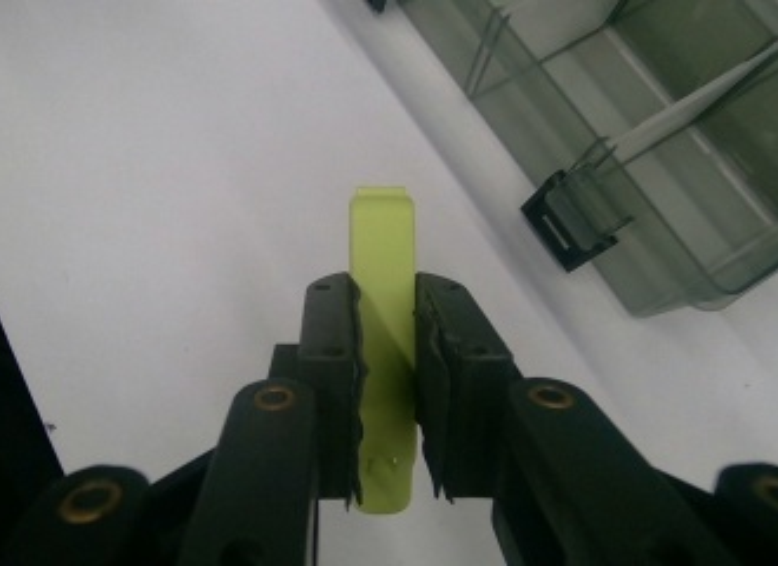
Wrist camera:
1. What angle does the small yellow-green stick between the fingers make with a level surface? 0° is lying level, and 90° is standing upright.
16°.
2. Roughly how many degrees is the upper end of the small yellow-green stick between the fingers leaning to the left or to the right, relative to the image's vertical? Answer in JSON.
{"direction": "left", "degrees": 1}
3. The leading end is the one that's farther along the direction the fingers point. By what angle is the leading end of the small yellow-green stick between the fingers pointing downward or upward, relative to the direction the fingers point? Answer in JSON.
{"direction": "up", "degrees": 75}
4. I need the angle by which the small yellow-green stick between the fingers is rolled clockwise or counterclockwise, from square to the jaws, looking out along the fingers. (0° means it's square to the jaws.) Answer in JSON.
{"direction": "CCW", "degrees": 1}
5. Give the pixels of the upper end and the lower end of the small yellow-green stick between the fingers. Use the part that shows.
[386, 188] and [390, 512]
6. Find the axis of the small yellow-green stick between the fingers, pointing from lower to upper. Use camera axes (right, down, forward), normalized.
(-0.01, -1.00, -0.05)
